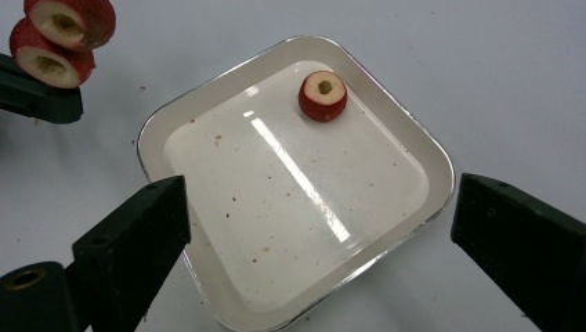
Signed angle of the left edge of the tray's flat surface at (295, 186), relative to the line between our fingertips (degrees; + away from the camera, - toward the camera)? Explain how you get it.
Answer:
Normal (right, down, forward): [-0.08, -0.41, -0.91]
Line between the fingertips: [1.00, 0.01, 0.01]
Result: 5
